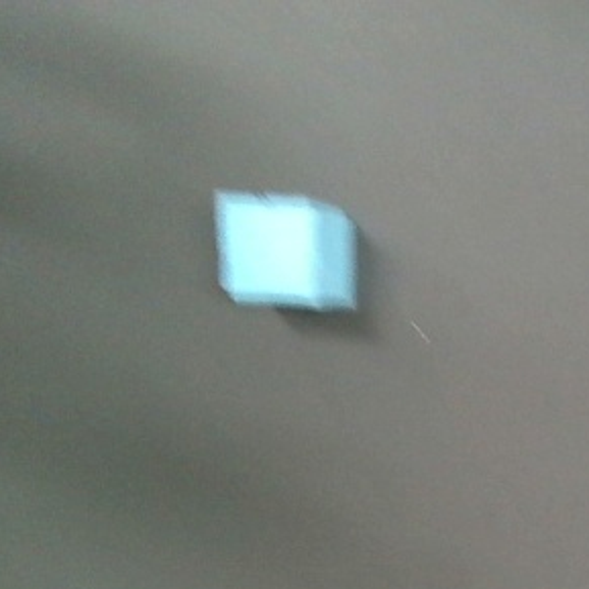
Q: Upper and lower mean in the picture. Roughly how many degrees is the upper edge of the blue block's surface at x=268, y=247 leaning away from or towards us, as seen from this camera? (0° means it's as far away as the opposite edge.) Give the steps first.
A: Normal (right, down, forward): x=-0.42, y=-0.01, z=-0.91
Result: Away by 4°.
